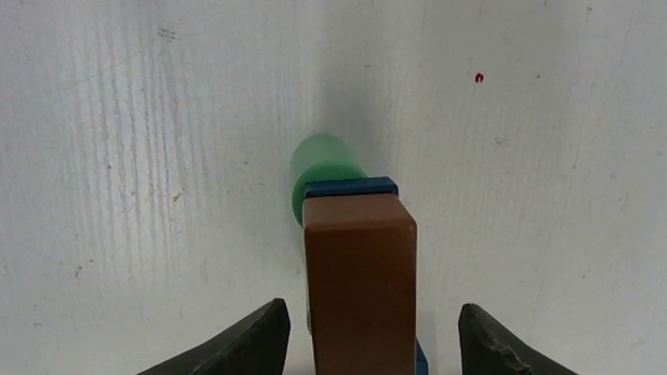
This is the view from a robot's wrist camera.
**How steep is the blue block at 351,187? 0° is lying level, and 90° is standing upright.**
1 degree

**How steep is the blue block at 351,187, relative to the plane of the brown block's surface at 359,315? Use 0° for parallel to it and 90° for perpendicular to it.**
0 degrees

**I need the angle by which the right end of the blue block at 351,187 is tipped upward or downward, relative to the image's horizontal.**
3 degrees up

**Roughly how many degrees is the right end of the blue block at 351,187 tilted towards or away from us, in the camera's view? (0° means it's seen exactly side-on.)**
7 degrees away

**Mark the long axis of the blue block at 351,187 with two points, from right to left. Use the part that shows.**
397,184 and 304,189

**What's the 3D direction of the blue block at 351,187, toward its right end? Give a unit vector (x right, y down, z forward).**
x=0.99, y=-0.07, z=0.08

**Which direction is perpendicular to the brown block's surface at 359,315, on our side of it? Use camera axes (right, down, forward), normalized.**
x=0.10, y=0.24, z=-0.97

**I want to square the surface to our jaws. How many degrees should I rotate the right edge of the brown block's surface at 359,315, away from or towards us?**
turn it 12 degrees towards us

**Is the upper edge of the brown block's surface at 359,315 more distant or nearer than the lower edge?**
nearer

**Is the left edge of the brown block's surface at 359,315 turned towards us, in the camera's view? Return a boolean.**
true

